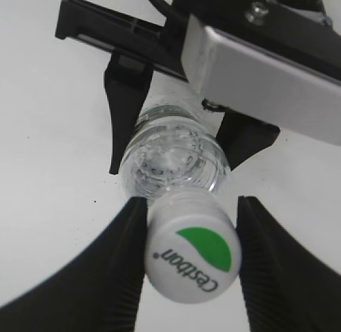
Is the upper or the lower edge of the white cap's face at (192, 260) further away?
Lower.

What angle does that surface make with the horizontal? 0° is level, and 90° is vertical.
4°.

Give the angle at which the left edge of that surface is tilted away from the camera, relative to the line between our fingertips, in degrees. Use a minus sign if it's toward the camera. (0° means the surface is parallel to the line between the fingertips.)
-2

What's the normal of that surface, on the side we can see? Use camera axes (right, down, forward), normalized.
(-0.02, 0.28, -0.96)

